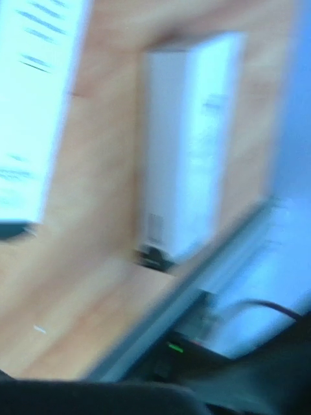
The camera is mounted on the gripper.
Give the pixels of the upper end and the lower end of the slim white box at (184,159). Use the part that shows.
(196,35) and (173,271)
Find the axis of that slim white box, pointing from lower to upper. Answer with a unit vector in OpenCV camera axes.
[0.04, -0.91, -0.42]
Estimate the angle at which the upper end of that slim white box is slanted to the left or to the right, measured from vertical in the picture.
6° to the right.
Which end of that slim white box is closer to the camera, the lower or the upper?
The upper end.
